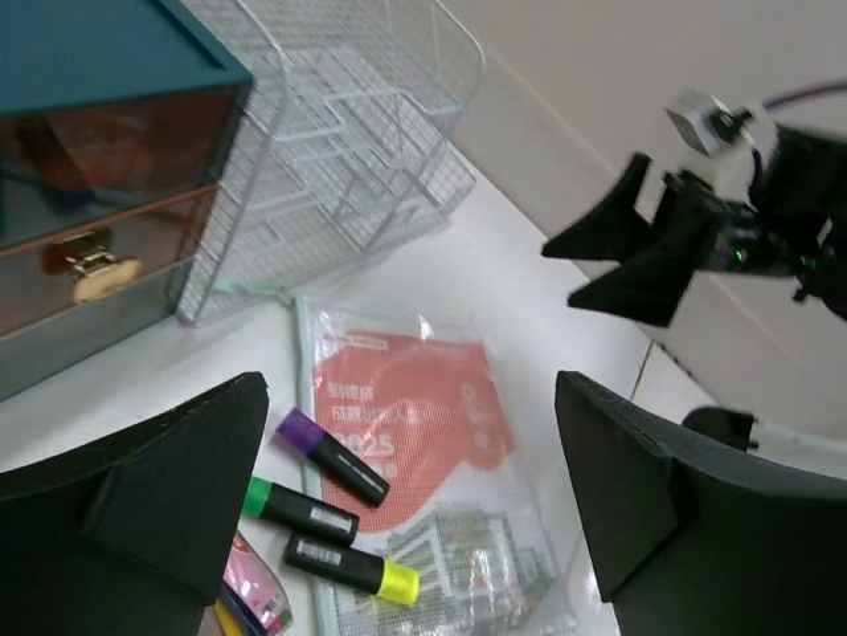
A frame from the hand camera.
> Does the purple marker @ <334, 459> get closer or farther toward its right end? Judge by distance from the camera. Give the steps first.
Ends: right <385, 498>; left <283, 419>
Axis, left to right (right, down, forward): (0.75, 0.64, 0.14)
Result: Farther
